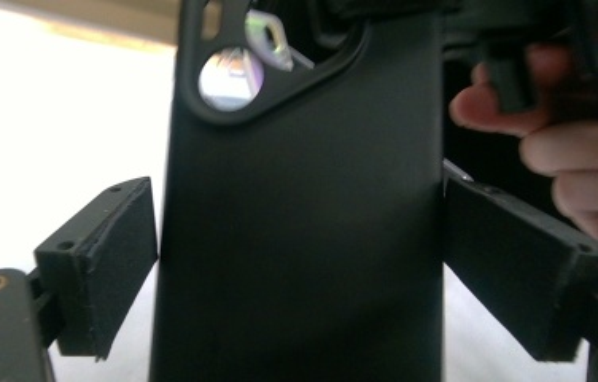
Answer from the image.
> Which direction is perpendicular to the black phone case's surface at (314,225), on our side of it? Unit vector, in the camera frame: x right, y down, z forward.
(0.09, -0.33, -0.94)
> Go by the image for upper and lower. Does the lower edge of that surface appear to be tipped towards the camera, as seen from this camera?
Yes
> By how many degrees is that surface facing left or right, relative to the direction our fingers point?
Left by 1 degree
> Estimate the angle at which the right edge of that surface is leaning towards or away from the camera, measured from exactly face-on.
Away by 8 degrees
